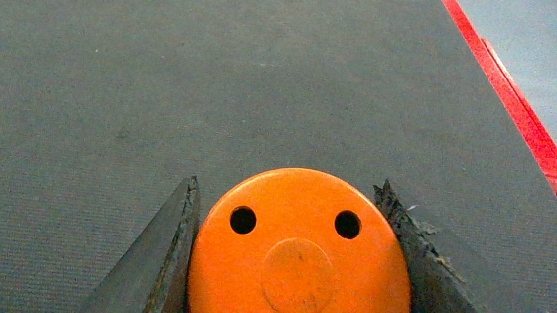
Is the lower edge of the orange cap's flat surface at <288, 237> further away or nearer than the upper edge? Nearer.
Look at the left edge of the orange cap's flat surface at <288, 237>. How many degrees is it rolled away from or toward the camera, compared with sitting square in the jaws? Away from the camera by 5°.
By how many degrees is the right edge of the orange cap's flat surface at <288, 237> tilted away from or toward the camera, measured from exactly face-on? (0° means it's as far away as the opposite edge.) 0°.
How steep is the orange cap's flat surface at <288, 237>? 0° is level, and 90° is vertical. 18°.
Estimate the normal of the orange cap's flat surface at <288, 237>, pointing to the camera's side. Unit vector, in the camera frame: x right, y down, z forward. (-0.02, -0.42, -0.91)
